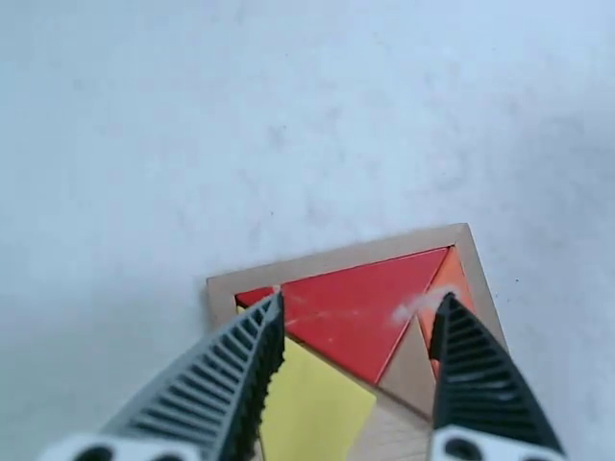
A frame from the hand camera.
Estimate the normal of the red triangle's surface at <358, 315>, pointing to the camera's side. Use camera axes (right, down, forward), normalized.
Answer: x=0.17, y=-0.21, z=-0.96
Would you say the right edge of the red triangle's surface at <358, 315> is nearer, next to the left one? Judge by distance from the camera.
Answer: no
